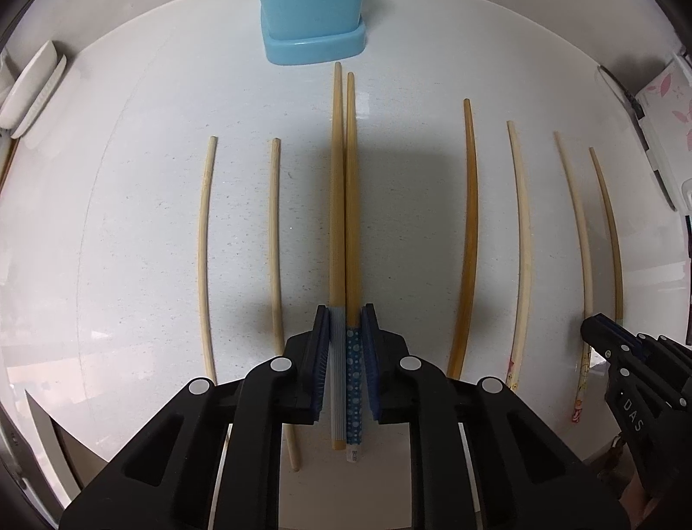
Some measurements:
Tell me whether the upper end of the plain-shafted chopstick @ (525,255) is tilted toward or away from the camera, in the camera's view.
Away.
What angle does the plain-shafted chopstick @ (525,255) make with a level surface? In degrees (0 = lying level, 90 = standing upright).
0°.
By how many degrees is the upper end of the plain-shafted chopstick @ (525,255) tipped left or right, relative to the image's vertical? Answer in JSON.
{"direction": "none", "degrees": 0}
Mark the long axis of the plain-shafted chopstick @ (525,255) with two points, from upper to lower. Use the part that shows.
(510,121) and (510,390)
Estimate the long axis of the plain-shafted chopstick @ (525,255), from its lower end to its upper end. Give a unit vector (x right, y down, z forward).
(0.13, -0.98, 0.12)
